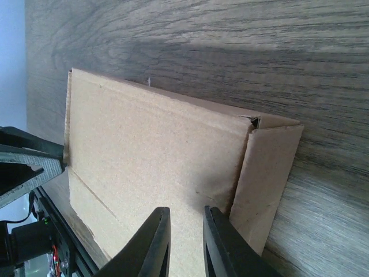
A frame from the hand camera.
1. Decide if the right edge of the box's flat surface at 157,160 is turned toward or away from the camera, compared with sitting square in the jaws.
toward
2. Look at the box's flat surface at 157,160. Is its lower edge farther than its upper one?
yes
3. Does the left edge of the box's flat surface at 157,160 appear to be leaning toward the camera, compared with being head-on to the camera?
no
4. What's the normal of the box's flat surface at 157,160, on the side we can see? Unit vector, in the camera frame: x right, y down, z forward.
[-0.69, 0.09, -0.72]
